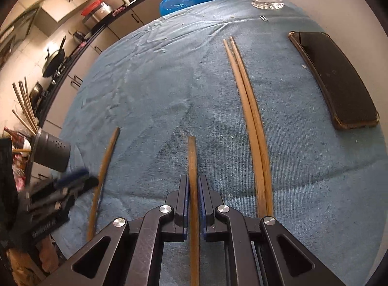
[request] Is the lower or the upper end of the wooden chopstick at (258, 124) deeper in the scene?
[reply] The upper end
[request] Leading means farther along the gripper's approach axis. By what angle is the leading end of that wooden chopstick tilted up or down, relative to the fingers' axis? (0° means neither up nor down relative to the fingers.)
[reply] Up by 53 degrees
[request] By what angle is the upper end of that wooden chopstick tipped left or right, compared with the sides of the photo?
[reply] Left by 13 degrees
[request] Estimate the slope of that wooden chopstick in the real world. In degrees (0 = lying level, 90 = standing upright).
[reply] 1 degree
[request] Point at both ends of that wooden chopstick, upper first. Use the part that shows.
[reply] (229, 36) and (269, 216)
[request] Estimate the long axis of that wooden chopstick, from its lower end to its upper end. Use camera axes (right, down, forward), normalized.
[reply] (-0.02, -0.93, 0.36)
